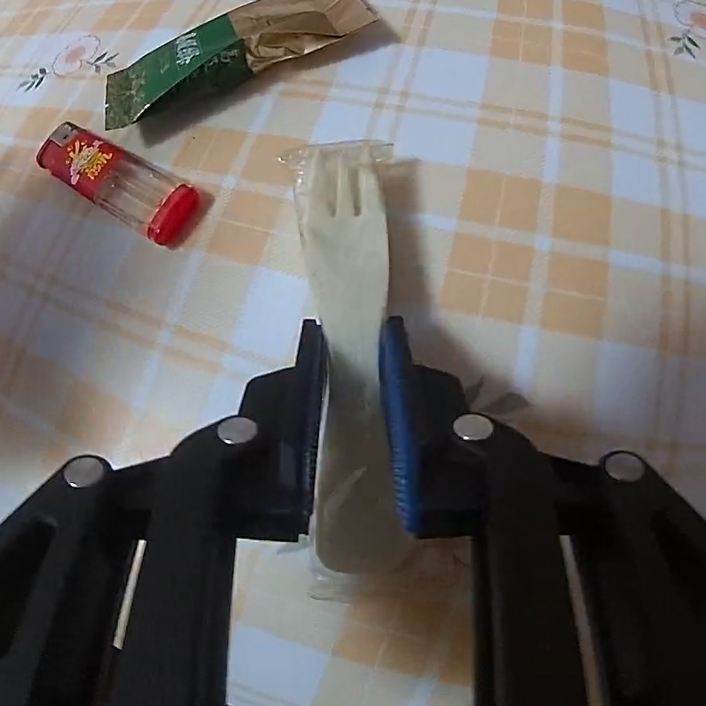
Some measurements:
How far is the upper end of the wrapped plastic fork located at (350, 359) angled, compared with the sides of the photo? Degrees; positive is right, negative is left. -2
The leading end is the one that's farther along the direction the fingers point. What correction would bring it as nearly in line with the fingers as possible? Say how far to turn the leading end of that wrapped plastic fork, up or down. Turn it 48° down
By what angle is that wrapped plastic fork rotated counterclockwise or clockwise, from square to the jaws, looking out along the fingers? 2° counterclockwise
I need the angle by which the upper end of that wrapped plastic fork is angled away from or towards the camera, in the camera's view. 12° away from the camera
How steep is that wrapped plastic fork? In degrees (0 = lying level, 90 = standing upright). 3°
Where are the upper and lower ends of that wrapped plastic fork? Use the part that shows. (343, 142) and (356, 573)
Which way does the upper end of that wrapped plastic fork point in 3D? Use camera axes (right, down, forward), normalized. (-0.03, -0.98, 0.19)
